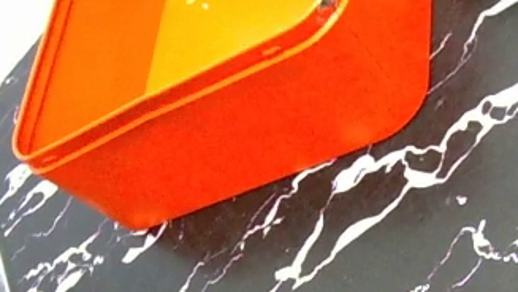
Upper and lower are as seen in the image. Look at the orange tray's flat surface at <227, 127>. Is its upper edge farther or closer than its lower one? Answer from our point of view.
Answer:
Closer
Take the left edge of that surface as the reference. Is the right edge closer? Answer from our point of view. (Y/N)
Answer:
Y
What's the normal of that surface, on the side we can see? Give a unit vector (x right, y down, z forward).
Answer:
(-0.16, 0.76, -0.63)
